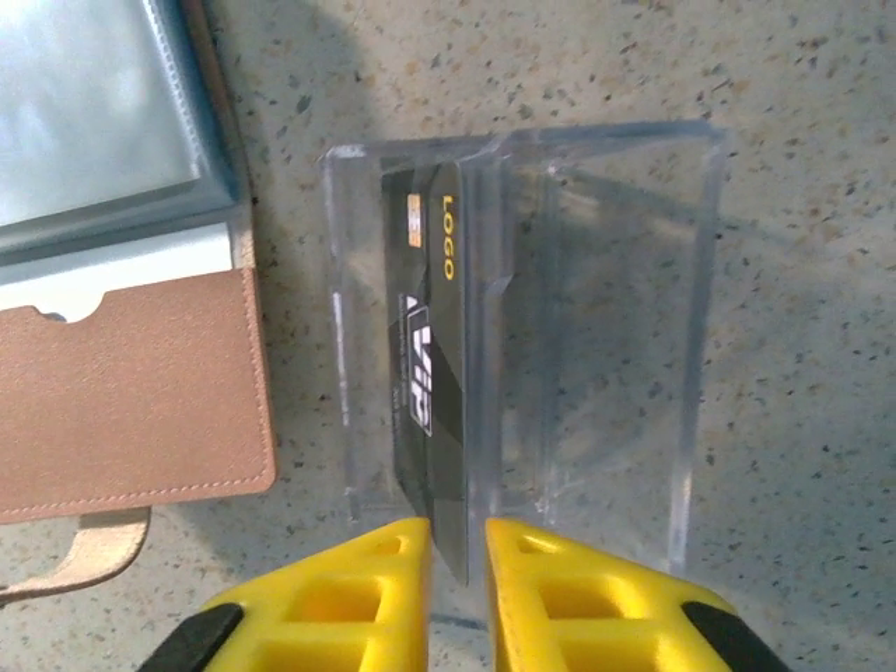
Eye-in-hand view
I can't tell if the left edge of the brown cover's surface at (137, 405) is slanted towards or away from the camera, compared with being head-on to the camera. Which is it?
away
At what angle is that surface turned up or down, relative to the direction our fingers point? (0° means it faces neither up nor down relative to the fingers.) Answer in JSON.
{"direction": "up", "degrees": 28}
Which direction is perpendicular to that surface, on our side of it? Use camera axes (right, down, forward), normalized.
x=-0.12, y=-0.05, z=-0.99
